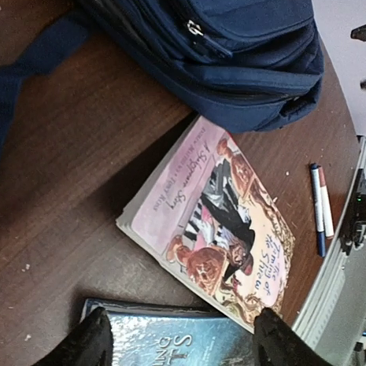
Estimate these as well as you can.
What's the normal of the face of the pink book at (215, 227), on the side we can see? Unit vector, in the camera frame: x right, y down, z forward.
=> x=0.69, y=-0.21, z=-0.69
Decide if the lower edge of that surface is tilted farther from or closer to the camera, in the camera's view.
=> closer
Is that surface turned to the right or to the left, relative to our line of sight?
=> right
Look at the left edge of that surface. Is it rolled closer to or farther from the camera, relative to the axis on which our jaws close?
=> closer
